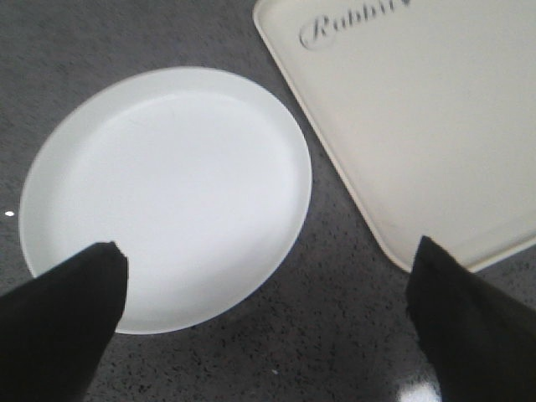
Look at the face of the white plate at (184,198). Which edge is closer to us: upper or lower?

lower

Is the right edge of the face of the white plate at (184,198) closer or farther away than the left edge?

closer

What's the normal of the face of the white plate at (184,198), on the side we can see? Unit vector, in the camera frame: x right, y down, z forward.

(-0.09, -0.40, -0.91)

